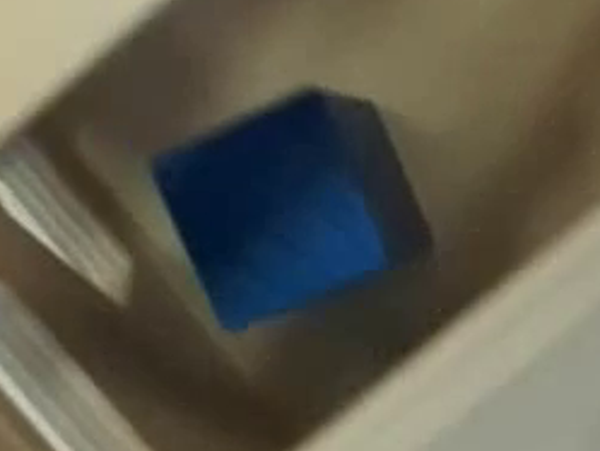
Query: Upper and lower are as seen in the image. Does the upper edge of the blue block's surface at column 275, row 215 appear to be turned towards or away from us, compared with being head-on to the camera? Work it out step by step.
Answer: Normal (right, down, forward): [-0.26, -0.18, -0.95]
Result: away from us
